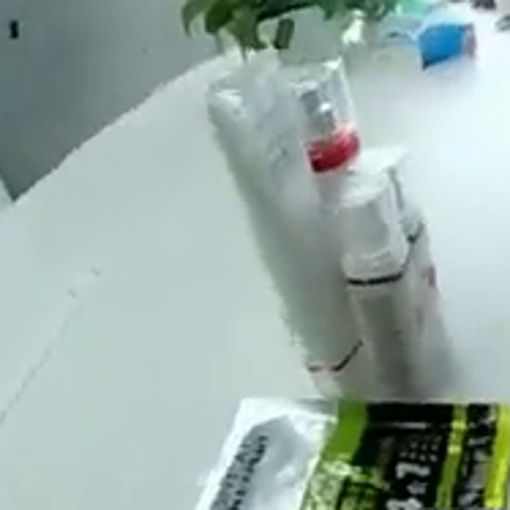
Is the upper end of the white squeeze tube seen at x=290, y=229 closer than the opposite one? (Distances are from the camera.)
yes
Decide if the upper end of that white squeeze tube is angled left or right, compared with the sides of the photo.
left
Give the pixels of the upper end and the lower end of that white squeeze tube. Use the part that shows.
x=235, y=60 and x=355, y=398
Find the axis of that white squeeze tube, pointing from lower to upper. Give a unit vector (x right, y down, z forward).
(-0.37, -0.84, -0.40)
